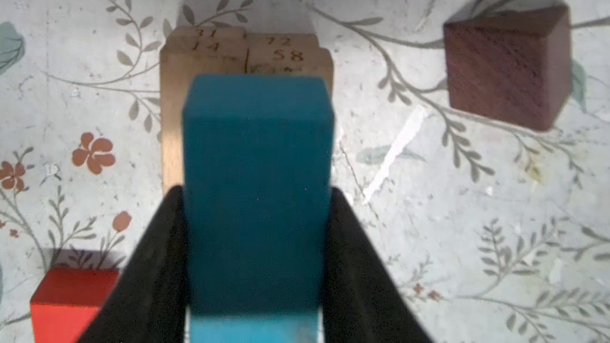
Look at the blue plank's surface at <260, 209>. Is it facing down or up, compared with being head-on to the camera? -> Down
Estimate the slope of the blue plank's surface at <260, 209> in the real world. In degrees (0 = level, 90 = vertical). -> 3 deg
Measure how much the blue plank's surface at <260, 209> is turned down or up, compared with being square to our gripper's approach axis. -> Up by 15 deg
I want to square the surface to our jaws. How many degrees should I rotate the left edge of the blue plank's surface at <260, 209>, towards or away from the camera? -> Turn it towards the camera by 1 deg
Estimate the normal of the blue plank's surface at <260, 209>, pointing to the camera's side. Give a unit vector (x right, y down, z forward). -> (0.10, 0.58, -0.81)
